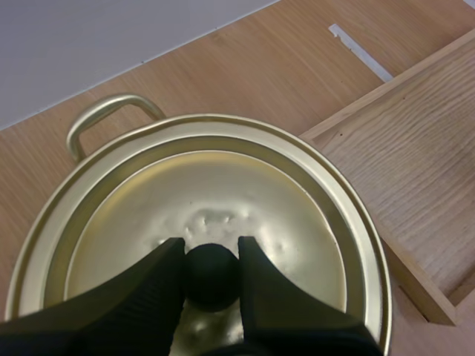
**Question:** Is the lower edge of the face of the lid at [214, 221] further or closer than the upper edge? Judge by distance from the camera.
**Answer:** closer

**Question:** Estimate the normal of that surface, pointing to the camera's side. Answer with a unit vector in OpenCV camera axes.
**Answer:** (0.08, -0.31, -0.95)

